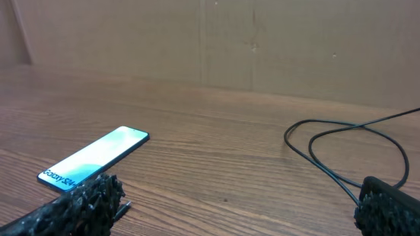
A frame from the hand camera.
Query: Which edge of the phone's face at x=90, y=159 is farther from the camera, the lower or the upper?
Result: upper
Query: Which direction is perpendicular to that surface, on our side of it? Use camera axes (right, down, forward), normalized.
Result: (-0.06, -0.87, -0.49)
